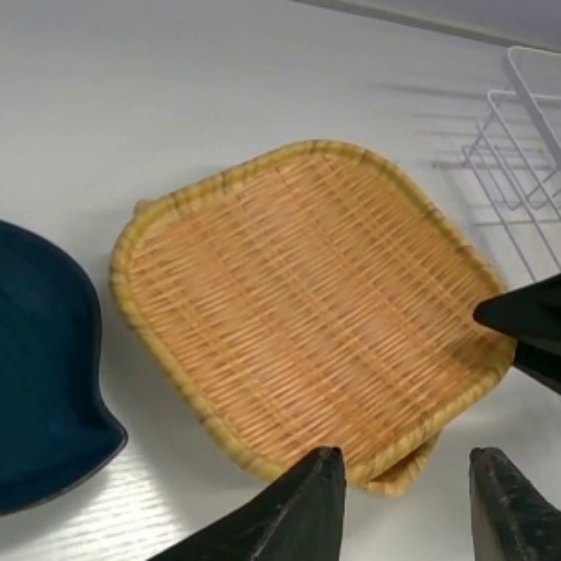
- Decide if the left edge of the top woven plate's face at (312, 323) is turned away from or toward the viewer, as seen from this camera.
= toward the viewer
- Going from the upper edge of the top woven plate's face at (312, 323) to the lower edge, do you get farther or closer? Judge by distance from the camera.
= closer
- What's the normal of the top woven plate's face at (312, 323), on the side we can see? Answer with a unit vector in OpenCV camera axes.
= x=0.29, y=-0.62, z=-0.73
